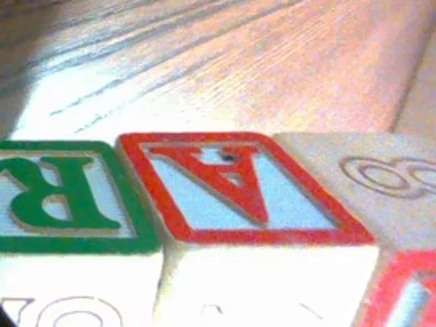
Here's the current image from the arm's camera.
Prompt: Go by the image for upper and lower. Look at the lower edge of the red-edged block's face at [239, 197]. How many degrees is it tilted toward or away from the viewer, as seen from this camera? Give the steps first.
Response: Normal (right, down, forward): x=0.24, y=-0.84, z=-0.49
Result: Toward by 57°.

